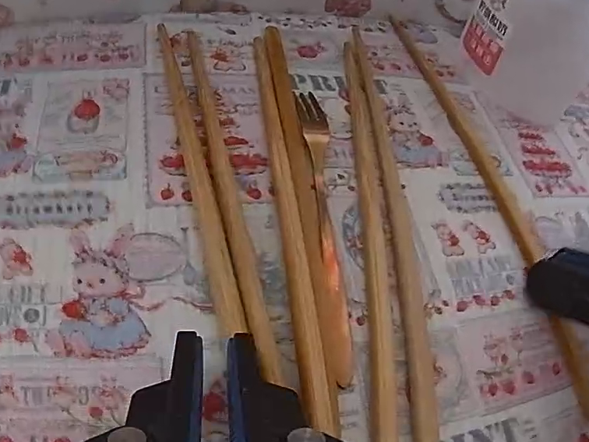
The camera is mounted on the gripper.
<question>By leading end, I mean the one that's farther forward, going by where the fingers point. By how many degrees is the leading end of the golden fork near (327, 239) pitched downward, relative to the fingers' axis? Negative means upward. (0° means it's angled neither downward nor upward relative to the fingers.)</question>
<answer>-44</answer>
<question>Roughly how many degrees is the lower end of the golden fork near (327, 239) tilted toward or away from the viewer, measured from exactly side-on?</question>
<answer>31 degrees toward the viewer</answer>
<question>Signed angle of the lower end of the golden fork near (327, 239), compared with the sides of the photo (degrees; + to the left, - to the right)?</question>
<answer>-6</answer>
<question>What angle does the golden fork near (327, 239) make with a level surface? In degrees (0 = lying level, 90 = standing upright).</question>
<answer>3 degrees</answer>
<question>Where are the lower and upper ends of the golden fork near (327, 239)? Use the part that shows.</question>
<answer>(338, 388) and (308, 91)</answer>
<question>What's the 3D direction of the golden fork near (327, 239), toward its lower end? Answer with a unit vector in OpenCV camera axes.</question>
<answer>(0.06, 0.86, -0.51)</answer>
